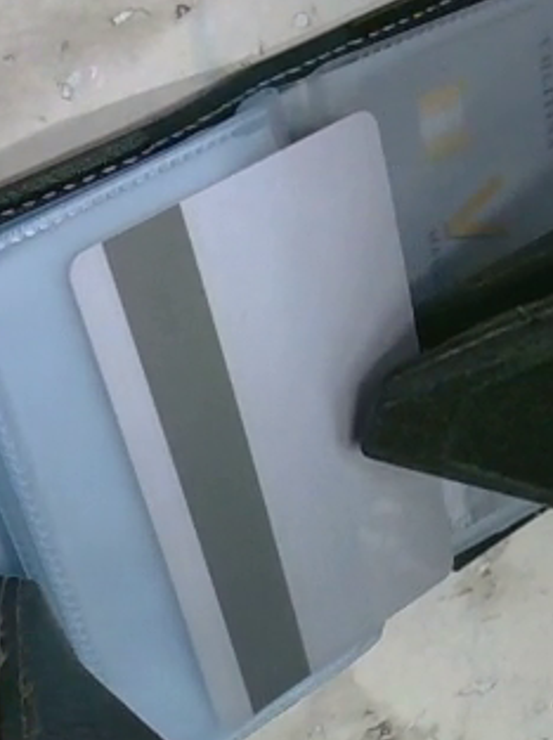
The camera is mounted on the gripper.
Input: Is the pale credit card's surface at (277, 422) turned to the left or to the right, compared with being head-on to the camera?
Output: Right.
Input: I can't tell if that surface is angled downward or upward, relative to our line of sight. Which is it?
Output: Down.
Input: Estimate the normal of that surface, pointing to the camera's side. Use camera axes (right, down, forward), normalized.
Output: x=0.64, y=0.18, z=-0.75
